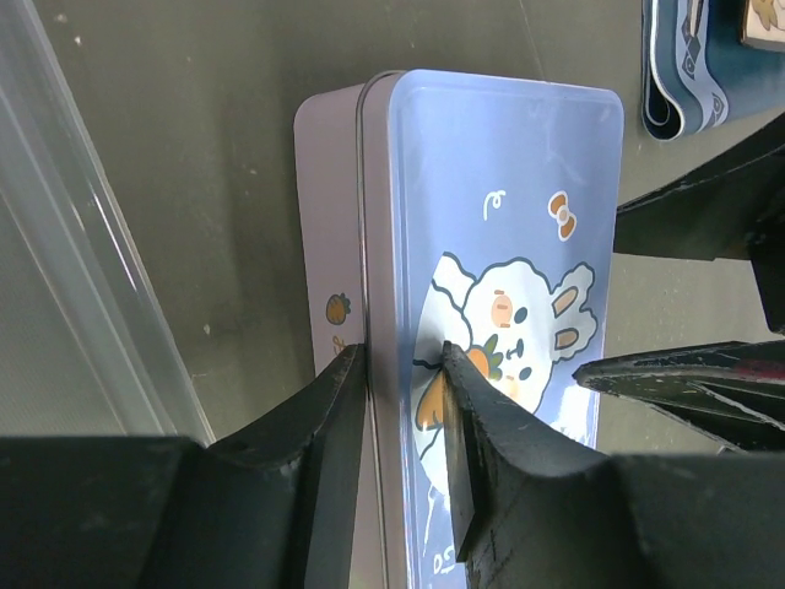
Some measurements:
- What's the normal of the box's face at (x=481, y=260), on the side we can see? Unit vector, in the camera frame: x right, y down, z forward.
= x=0.61, y=0.20, z=-0.77
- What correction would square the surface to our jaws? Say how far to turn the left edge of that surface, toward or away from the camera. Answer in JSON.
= {"turn": "away", "degrees": 39}
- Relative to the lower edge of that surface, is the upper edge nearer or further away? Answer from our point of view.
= nearer
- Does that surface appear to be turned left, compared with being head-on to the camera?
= no
